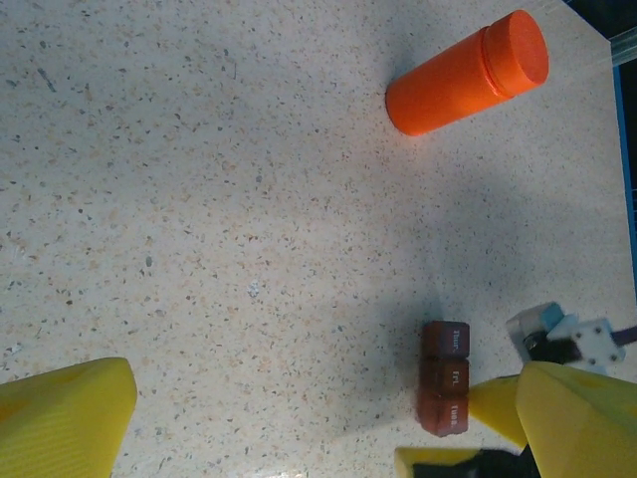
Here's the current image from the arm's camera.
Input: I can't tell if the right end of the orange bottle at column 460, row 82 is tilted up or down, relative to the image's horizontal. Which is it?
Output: Up
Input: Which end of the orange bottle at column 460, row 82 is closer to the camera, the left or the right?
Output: The right end
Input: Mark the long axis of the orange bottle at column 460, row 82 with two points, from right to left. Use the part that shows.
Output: column 544, row 41 and column 390, row 116
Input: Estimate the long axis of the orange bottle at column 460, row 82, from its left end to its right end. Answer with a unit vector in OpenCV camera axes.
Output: [0.58, -0.11, -0.81]
